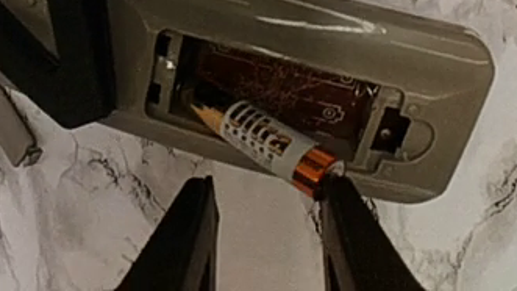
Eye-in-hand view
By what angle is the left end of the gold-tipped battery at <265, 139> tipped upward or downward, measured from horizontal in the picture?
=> Upward by 30 degrees
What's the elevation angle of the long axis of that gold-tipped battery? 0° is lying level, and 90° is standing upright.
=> 14 degrees
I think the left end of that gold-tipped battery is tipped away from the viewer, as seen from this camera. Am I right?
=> Yes
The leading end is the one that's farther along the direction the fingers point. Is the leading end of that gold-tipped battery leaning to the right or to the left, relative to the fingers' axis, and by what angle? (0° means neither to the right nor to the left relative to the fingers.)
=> To the left by 51 degrees
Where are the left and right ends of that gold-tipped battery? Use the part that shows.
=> <193, 96> and <338, 179>
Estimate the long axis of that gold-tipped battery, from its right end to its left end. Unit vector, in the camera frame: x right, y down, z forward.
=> x=-0.77, y=-0.46, z=0.43
